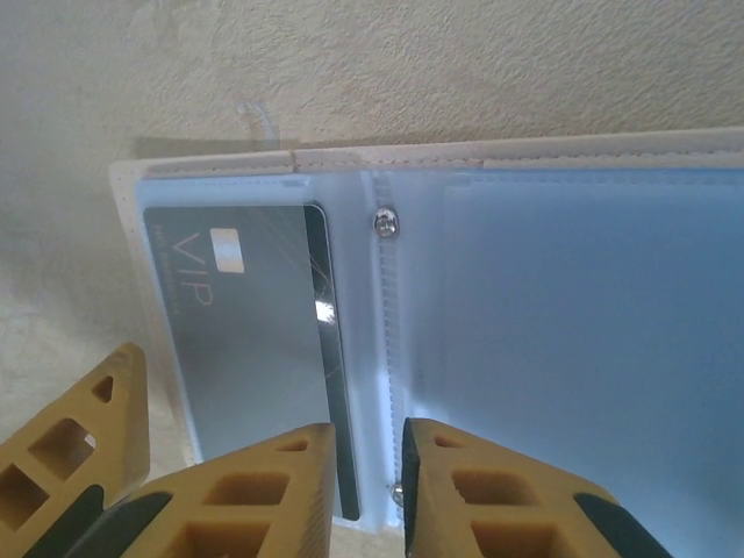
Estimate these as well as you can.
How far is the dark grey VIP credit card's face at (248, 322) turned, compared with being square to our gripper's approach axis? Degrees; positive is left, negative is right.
23
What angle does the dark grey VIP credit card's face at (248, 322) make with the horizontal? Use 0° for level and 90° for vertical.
4°
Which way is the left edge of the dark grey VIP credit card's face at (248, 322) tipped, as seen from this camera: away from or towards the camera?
Away from the camera
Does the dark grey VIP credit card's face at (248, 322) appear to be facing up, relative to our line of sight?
No
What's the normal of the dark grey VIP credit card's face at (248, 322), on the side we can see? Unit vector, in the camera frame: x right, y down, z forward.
x=-0.39, y=0.33, z=-0.86
